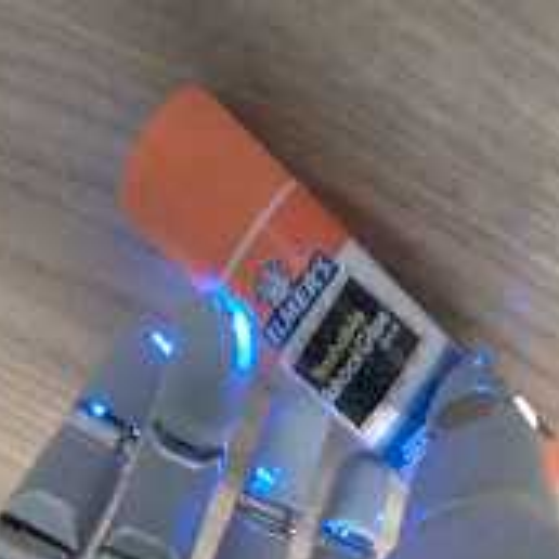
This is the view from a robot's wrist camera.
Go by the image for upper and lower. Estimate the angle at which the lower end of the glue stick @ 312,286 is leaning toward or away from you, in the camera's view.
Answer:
toward by 17 degrees
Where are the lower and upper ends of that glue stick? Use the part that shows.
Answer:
445,440 and 158,108
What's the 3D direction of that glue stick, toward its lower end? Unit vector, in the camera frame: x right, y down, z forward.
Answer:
x=0.68, y=0.67, z=-0.30
